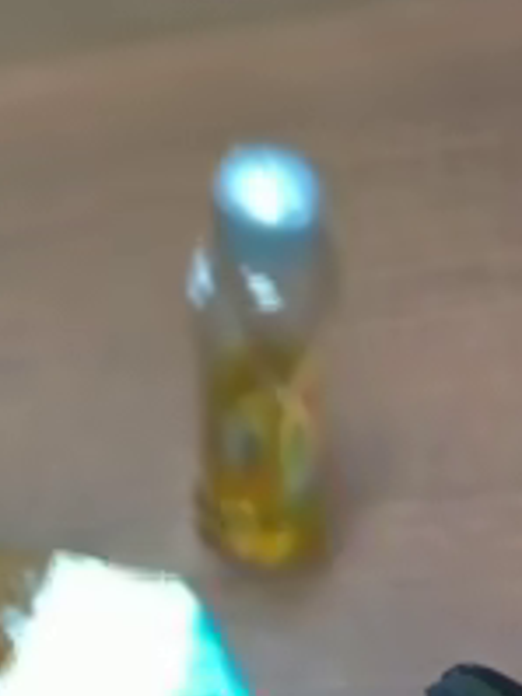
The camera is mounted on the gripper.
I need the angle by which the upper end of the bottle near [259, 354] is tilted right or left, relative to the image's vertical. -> 0°
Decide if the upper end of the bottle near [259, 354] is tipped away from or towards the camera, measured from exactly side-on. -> Towards
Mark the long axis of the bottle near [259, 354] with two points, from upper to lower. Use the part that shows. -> [259, 144] and [259, 566]
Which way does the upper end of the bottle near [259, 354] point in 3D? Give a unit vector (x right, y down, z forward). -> [0.01, -0.76, -0.64]
